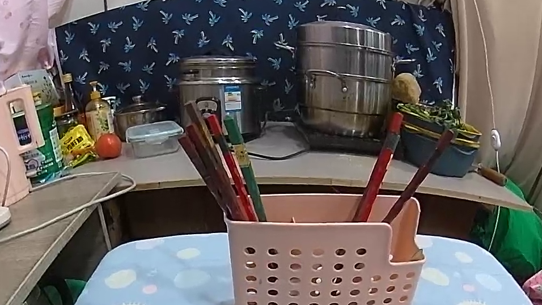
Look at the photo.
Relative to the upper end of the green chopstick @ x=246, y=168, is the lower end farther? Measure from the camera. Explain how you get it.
Ends: lower x=263, y=221; upper x=227, y=115
Axis, upper to lower (right, down, forward): x=0.20, y=0.80, z=0.56
Result: yep
